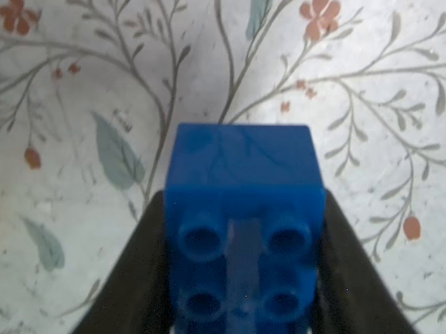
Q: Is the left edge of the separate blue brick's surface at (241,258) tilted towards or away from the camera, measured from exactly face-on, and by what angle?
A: towards the camera by 5 degrees
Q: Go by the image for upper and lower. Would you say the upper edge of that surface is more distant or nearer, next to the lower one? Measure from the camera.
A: nearer
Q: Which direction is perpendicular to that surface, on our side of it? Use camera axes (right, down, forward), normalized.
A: (0.01, 0.54, -0.84)
